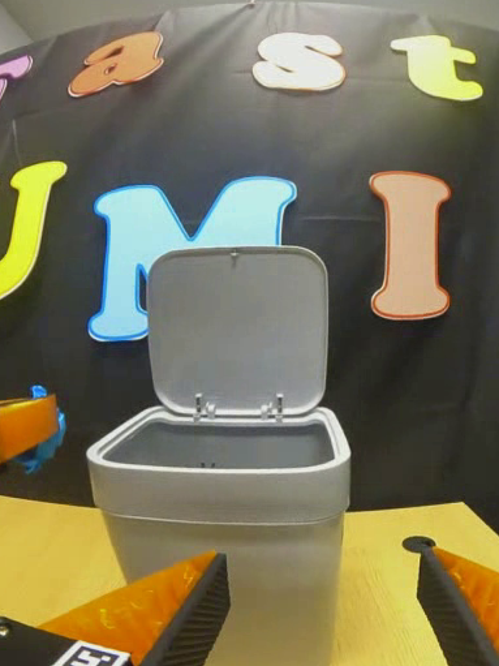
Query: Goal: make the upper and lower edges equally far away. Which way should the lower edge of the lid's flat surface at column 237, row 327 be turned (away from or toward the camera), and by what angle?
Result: turn it toward the camera by 9°
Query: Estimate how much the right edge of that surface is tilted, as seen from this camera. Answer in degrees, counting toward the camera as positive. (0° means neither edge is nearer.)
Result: 8
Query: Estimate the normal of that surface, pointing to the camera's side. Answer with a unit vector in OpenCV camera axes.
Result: x=-0.10, y=0.17, z=-0.98
